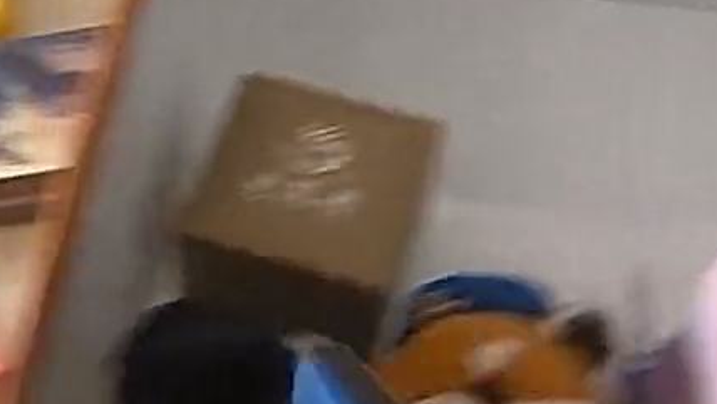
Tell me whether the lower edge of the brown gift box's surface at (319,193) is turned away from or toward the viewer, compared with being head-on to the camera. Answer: Toward
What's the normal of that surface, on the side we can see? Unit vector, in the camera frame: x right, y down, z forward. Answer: [0.11, -0.56, -0.82]
